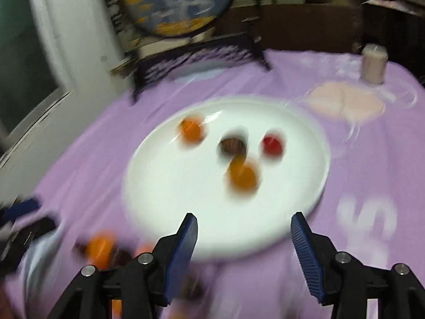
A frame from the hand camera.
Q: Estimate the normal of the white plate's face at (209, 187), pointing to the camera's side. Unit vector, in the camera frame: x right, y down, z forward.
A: x=-0.25, y=-0.69, z=-0.68
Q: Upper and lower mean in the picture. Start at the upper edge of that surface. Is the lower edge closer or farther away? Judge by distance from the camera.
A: closer
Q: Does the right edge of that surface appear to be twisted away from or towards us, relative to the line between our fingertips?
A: towards us
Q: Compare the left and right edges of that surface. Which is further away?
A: the left edge
